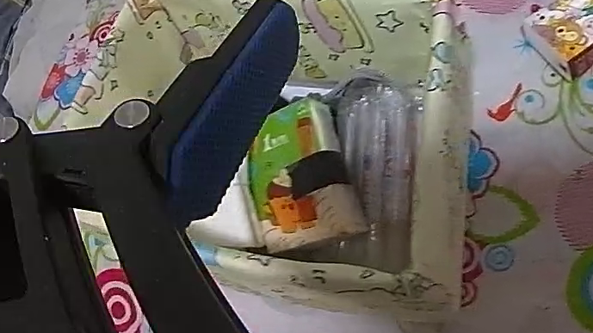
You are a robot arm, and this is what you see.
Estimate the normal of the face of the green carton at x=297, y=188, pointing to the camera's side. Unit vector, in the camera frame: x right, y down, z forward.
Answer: (-0.56, -0.09, -0.82)
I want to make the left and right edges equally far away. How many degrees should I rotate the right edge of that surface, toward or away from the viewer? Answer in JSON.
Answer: {"turn": "away", "degrees": 34}
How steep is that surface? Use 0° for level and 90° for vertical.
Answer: 23°.
